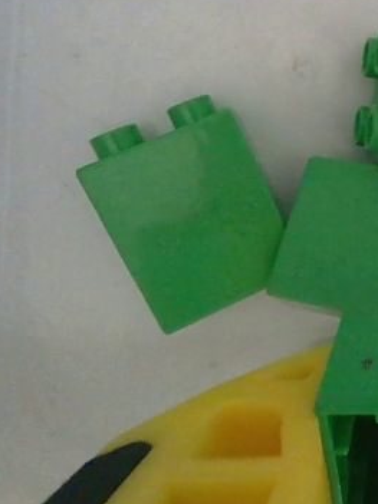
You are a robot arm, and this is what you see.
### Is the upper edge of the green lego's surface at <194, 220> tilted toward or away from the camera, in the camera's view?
Toward the camera.

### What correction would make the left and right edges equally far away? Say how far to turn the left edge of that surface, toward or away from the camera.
Turn it toward the camera by 7 degrees.

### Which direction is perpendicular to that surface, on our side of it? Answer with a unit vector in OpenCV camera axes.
x=-0.12, y=0.23, z=-0.97

